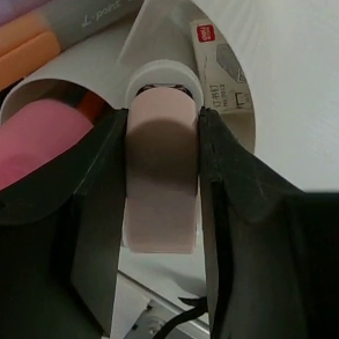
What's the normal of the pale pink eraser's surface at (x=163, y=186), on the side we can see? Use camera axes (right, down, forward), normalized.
[-0.02, 0.44, -0.90]
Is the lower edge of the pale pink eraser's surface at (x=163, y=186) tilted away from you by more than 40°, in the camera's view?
no
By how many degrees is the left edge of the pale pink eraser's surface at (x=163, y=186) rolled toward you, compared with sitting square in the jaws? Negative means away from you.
0
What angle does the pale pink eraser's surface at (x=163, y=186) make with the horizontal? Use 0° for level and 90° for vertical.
18°
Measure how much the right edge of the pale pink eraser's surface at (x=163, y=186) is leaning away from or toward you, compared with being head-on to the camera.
toward me by 2°
